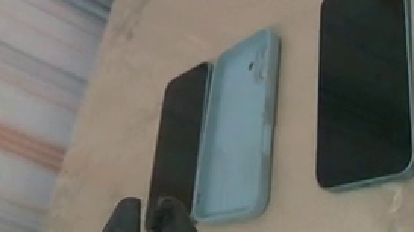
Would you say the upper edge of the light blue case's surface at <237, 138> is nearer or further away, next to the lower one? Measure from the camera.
Further away.
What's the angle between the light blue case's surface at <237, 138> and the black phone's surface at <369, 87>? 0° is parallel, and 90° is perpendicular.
1°.
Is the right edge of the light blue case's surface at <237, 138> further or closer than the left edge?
Closer.
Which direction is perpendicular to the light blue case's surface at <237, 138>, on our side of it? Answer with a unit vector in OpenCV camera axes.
x=-0.78, y=-0.35, z=-0.52
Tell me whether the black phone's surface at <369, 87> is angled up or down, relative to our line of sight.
Up.
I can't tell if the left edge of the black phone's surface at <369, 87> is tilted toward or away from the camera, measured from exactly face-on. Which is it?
Away.
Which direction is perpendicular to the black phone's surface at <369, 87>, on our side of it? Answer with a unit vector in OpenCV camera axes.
x=-0.78, y=-0.35, z=-0.51
